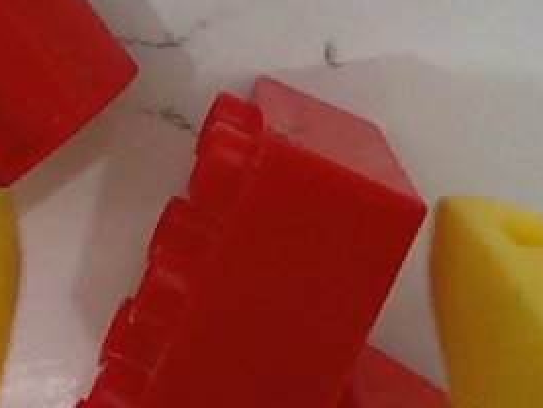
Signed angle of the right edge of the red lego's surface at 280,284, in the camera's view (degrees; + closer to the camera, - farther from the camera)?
-2

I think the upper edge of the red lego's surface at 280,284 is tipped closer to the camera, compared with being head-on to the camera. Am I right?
Yes

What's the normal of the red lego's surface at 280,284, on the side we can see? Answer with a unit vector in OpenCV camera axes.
(0.03, 0.42, -0.91)

